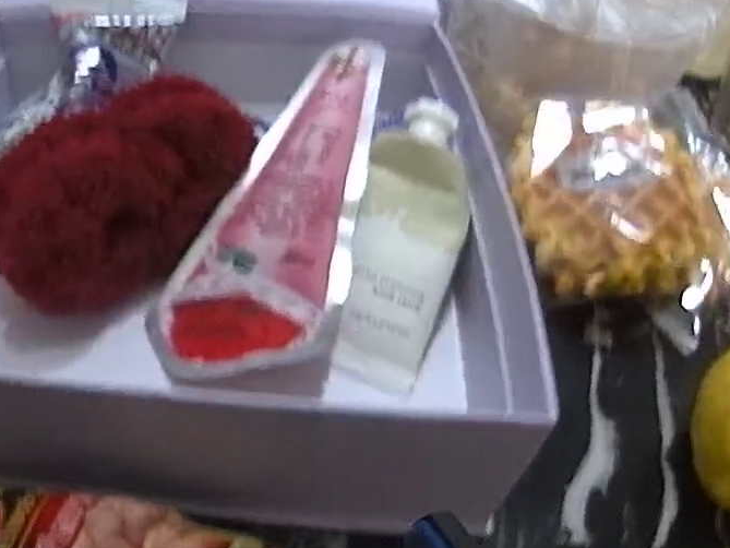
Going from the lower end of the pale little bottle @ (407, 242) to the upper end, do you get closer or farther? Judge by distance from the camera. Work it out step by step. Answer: Ends: upper (436, 98); lower (370, 385)
Axis, lower to upper (right, down, forward): (0.25, -0.93, 0.26)
Result: Farther
